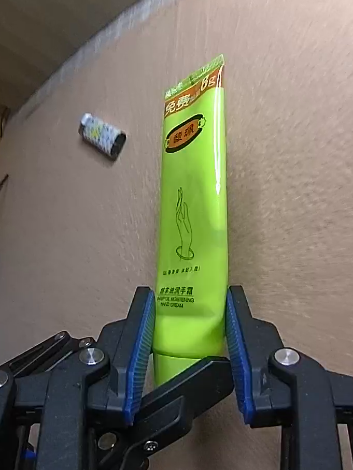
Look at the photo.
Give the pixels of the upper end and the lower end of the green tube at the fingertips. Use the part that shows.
(196, 54) and (187, 386)
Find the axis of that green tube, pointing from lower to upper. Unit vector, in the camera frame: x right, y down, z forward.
[0.04, -0.98, 0.17]
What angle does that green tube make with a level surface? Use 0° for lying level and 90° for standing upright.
0 degrees
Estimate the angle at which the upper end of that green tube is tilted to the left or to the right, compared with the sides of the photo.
2 degrees right
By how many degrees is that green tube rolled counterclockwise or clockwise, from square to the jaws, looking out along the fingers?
2 degrees CW
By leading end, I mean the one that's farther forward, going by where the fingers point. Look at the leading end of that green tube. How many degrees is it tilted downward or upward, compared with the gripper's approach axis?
61 degrees up
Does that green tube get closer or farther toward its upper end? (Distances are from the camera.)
farther
